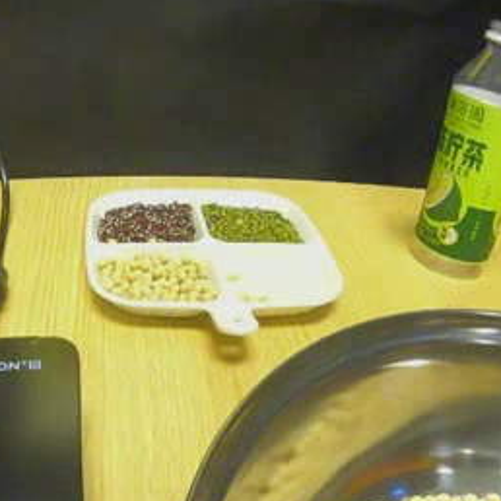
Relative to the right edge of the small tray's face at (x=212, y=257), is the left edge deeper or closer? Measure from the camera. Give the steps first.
Normal (right, down, forward): [0.17, -0.86, -0.49]
Result: closer

